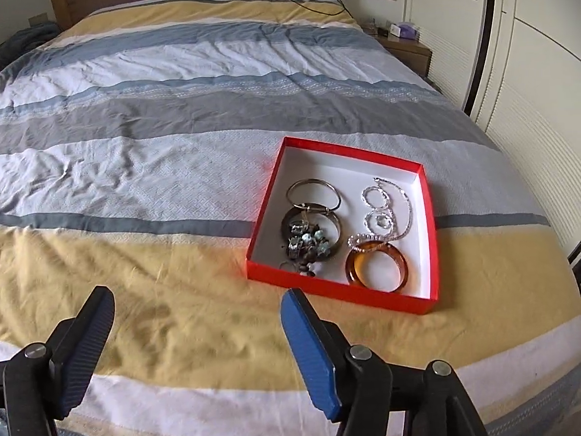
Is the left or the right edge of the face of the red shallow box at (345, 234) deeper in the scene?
right

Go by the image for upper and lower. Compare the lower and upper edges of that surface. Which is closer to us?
lower

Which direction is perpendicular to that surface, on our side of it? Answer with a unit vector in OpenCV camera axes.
[0.11, -0.63, -0.77]

